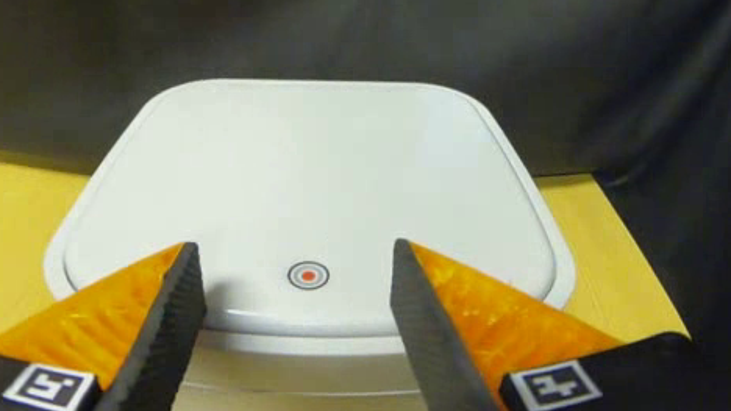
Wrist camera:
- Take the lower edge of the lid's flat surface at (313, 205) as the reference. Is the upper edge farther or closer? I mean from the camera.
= farther
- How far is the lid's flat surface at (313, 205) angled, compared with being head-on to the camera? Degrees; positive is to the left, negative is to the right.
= -2
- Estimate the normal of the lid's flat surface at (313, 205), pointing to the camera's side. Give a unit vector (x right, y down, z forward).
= (0.08, -0.71, -0.69)
